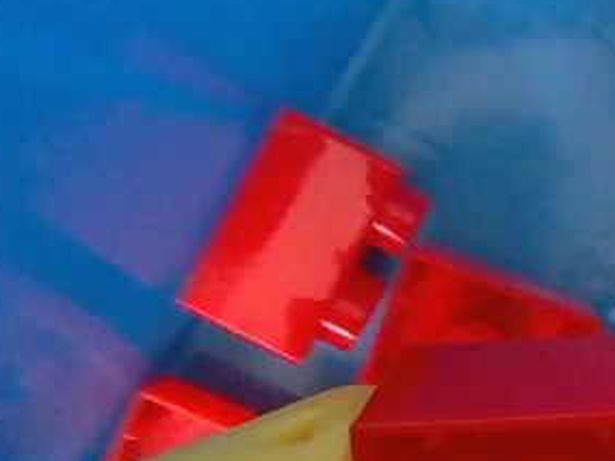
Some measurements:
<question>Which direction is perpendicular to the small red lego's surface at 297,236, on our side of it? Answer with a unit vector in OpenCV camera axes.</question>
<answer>x=-0.14, y=0.05, z=-0.99</answer>
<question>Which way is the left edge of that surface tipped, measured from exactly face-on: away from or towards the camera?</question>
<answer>away</answer>
